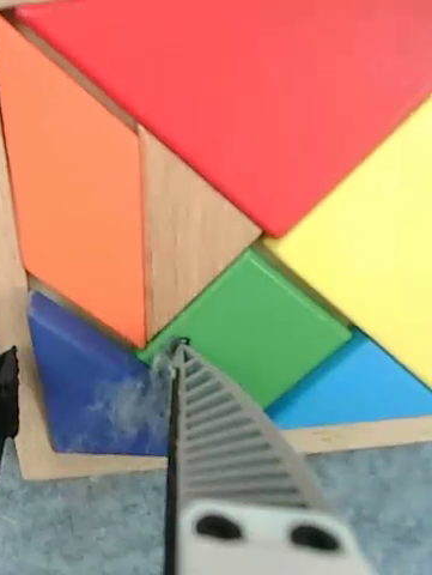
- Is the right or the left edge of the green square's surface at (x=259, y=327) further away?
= The right edge
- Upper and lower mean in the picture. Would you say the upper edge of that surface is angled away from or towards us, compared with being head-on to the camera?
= Towards us
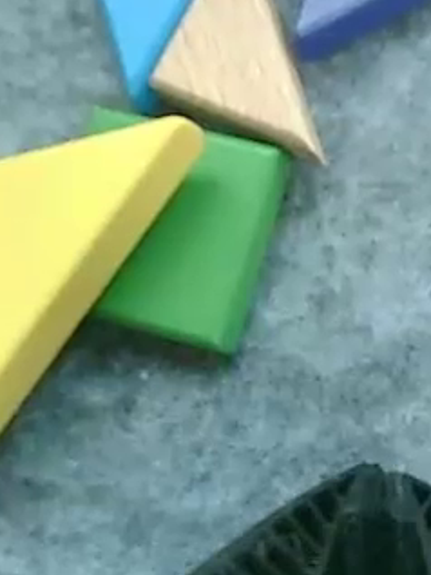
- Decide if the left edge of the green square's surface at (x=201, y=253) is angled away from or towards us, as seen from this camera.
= Away from us
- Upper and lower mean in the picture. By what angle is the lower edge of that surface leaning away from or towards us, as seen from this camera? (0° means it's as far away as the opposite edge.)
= Towards us by 15°
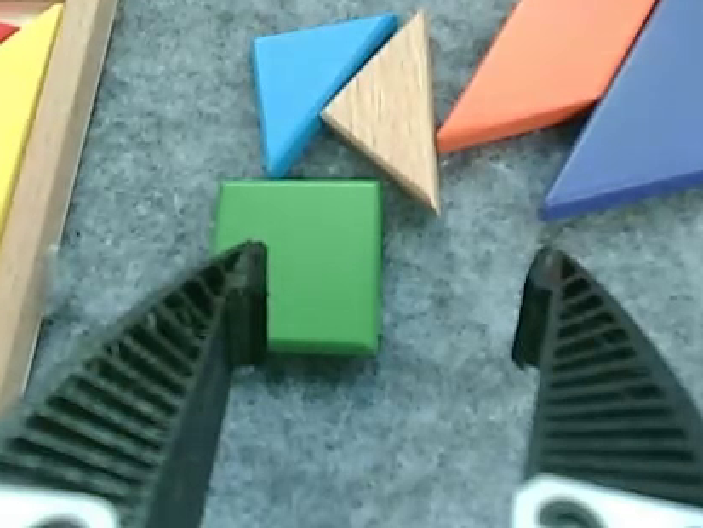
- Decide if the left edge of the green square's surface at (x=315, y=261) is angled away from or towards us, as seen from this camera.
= Away from us
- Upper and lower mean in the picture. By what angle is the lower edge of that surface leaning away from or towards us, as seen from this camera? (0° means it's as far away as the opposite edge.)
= Towards us by 14°
